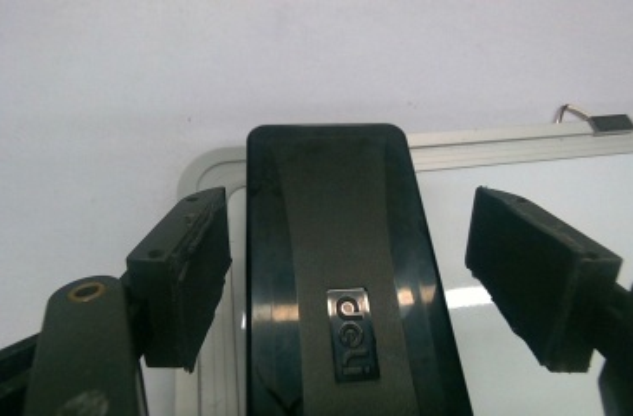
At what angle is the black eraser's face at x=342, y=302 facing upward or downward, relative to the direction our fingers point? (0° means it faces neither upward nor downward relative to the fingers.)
up by 44°
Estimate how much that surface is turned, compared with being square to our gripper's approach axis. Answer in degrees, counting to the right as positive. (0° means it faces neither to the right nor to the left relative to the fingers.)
5
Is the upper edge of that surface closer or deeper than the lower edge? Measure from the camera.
deeper
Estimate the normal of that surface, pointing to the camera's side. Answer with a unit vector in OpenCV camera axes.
x=0.07, y=-0.45, z=-0.89
